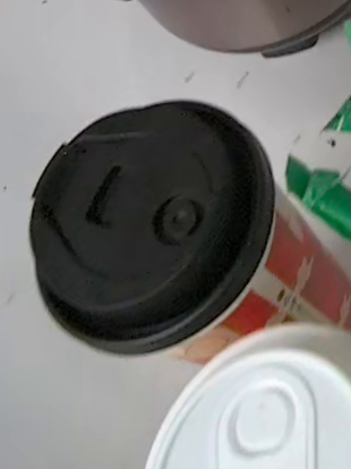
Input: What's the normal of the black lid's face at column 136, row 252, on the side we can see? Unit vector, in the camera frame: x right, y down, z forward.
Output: (-0.48, -0.34, -0.81)
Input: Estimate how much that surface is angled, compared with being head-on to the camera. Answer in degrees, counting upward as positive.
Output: 22
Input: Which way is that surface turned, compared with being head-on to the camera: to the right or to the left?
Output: to the left
